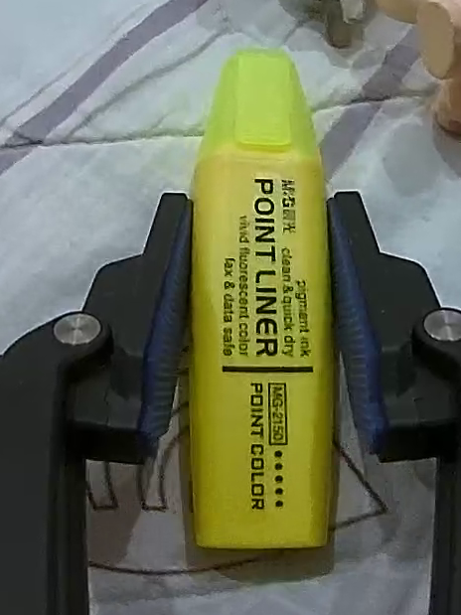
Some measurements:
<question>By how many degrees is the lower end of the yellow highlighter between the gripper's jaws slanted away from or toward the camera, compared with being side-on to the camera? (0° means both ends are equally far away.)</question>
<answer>17° toward</answer>
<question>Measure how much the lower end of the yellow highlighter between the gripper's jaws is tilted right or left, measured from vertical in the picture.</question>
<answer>1° right</answer>
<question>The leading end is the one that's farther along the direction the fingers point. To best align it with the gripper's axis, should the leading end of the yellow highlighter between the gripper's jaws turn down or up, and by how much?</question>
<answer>turn it 37° down</answer>
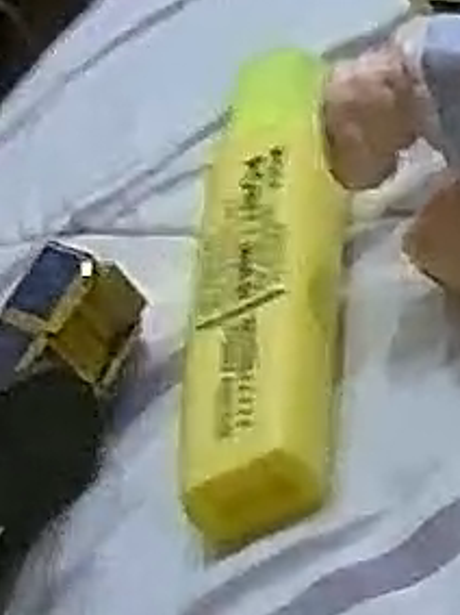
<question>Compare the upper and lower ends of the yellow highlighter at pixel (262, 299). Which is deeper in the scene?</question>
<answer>upper</answer>
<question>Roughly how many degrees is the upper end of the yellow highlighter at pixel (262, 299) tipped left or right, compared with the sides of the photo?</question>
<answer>3° right</answer>
